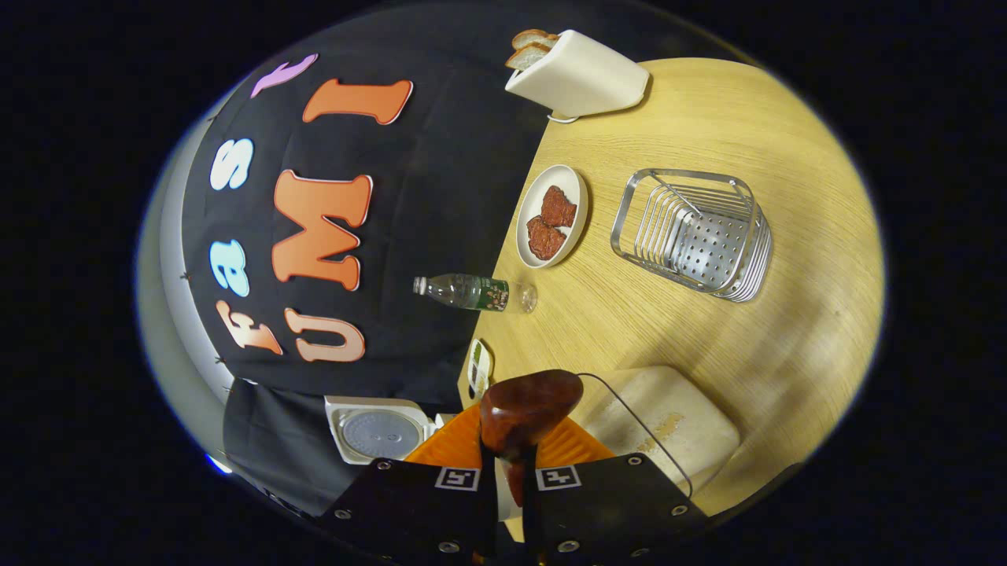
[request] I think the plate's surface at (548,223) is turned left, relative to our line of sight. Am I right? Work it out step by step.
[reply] Normal (right, down, forward): (-0.90, -0.14, -0.41)
Result: Yep
